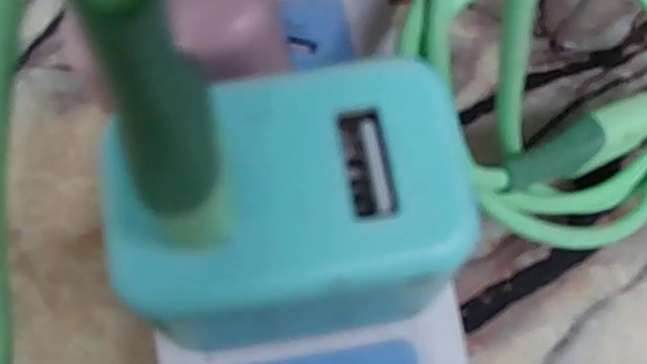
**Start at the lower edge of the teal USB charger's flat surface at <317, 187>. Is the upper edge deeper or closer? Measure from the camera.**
Deeper

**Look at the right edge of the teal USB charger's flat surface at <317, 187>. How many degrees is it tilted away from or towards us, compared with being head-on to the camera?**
1 degree towards

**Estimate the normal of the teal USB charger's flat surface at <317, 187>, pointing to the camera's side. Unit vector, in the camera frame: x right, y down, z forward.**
[-0.01, -0.28, -0.96]

